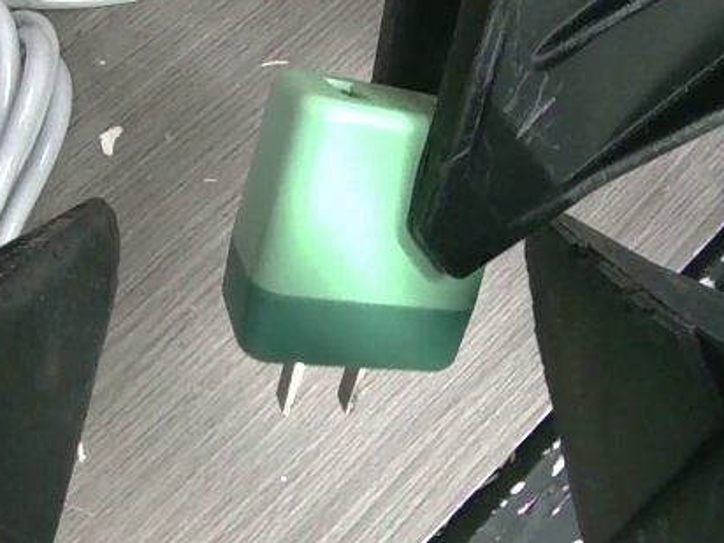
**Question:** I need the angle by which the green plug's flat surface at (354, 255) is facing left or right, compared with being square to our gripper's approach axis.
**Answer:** right by 14 degrees

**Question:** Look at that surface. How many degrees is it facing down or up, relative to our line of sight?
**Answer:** down by 22 degrees

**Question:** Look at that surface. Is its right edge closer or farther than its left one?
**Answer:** farther

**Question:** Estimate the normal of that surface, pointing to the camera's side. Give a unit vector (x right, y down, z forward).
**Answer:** [0.23, 0.38, -0.90]

